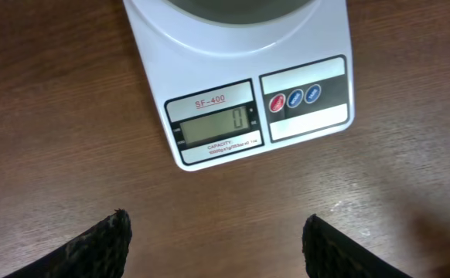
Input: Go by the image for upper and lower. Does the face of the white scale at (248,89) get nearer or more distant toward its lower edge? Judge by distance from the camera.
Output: more distant
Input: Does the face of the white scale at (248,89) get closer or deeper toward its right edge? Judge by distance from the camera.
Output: deeper
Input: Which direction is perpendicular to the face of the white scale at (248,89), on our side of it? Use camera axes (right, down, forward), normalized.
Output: (0.11, 0.34, -0.93)
